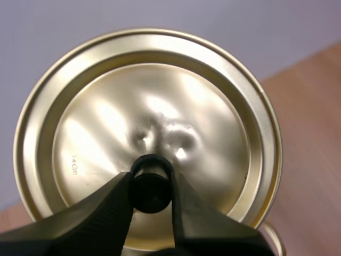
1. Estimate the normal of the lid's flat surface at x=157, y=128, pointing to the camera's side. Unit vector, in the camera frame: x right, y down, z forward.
[0.02, 0.00, -1.00]
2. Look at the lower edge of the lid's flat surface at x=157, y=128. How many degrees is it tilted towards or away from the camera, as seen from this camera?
0 degrees
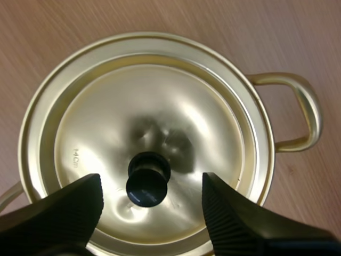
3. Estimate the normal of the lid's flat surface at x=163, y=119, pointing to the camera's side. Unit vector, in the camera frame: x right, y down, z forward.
[-0.02, 0.17, -0.99]
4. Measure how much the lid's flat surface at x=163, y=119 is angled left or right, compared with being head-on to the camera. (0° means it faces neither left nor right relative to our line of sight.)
3 degrees left
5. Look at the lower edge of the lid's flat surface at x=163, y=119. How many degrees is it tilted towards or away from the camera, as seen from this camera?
7 degrees away
